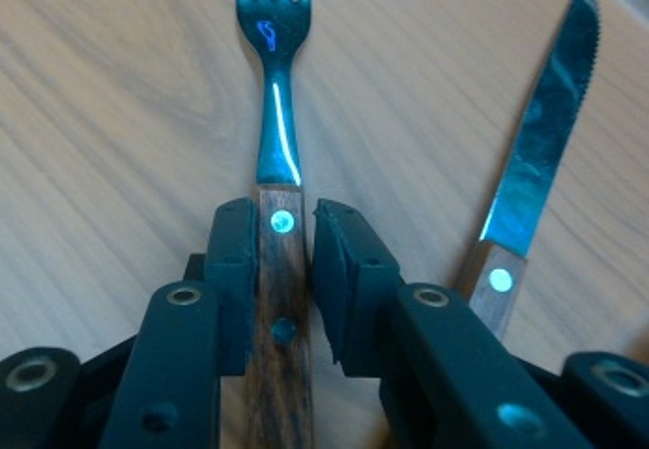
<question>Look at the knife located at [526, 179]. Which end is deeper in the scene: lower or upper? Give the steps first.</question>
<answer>Ends: upper [596, 0]; lower [471, 325]
Axis, lower to upper (right, down, forward): [0.44, -0.81, 0.38]
Result: The upper end</answer>
